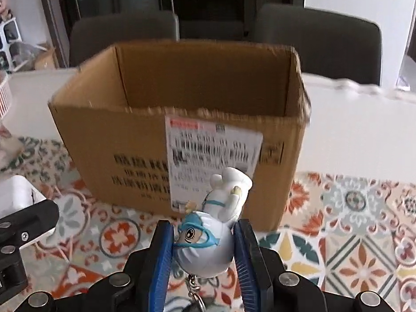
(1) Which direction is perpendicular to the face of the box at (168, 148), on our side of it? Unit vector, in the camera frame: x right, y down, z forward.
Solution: x=-0.22, y=0.69, z=-0.69
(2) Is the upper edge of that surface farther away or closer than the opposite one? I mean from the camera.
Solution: Closer.
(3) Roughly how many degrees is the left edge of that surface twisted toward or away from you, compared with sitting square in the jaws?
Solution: 13° away.
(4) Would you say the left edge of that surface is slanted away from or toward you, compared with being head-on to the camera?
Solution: Away.
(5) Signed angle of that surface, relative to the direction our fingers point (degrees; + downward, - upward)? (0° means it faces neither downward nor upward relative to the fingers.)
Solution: 31
